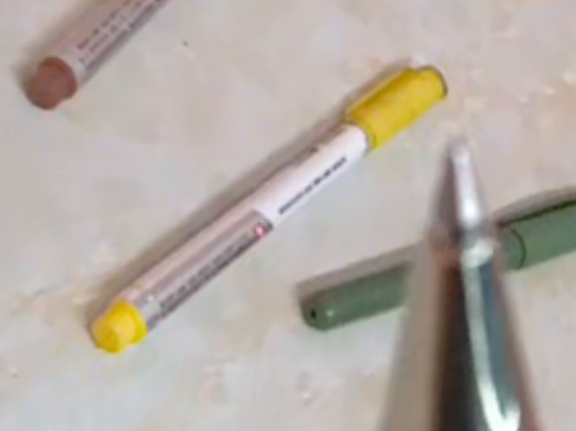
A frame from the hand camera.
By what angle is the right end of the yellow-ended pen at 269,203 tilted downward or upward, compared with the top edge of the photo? up by 39°
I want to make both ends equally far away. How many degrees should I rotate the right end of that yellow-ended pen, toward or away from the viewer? turn it toward the viewer by 42°
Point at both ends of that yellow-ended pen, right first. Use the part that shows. 436,69 and 95,342
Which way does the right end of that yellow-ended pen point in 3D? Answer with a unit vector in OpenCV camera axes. [0.59, -0.46, 0.66]
